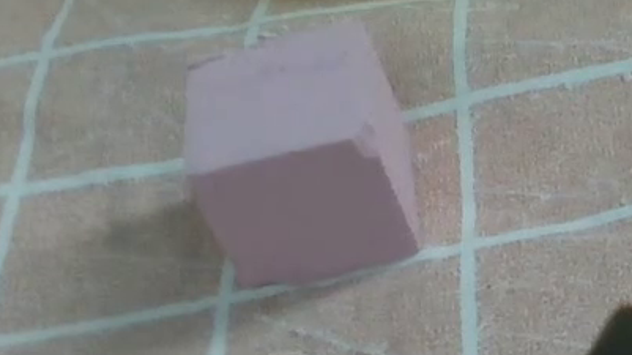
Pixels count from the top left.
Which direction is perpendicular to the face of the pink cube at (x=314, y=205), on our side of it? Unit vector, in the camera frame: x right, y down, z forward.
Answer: x=0.00, y=0.71, z=-0.70
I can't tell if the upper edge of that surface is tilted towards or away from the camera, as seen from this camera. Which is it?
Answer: Towards.
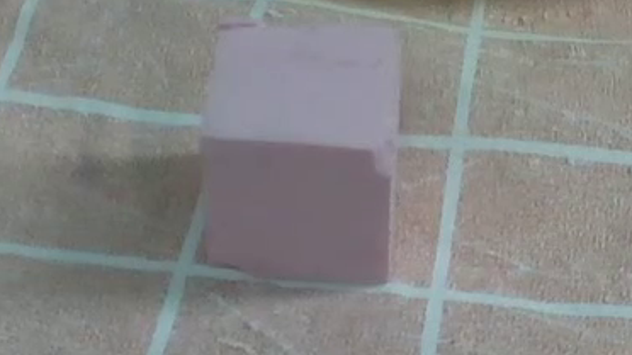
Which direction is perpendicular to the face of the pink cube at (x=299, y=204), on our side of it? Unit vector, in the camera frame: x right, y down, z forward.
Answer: x=-0.12, y=0.70, z=-0.70
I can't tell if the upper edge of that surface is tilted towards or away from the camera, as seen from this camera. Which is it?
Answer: Towards.
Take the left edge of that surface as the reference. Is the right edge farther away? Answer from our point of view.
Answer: No.
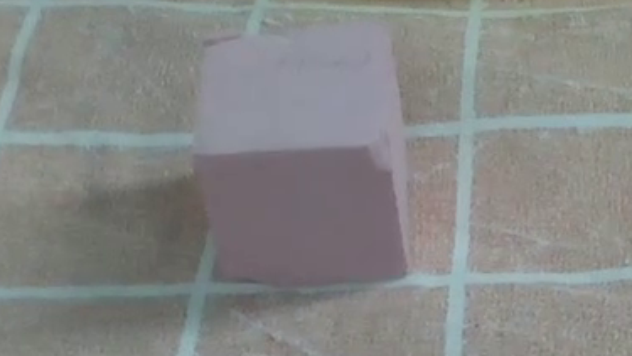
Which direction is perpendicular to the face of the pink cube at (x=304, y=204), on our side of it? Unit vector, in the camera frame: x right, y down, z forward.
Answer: x=-0.06, y=0.70, z=-0.71
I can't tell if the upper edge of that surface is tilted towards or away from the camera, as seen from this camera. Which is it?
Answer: Towards.
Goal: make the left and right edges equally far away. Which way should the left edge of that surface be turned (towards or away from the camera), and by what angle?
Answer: Turn it 5 degrees towards the camera.
